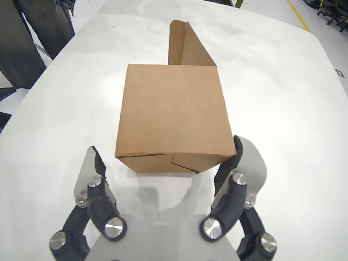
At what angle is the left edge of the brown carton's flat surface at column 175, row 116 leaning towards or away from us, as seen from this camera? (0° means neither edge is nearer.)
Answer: 5° towards
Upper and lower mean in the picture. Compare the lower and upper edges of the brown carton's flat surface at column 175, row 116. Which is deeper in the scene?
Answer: upper
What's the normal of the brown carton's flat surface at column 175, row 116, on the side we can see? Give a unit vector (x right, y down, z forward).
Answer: [0.06, -0.39, -0.92]
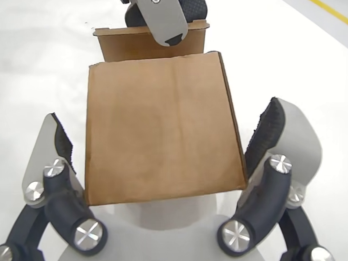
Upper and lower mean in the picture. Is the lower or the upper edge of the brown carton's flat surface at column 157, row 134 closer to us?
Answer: lower
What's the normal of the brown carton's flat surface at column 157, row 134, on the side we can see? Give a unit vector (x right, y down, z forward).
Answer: [0.03, -0.33, -0.94]
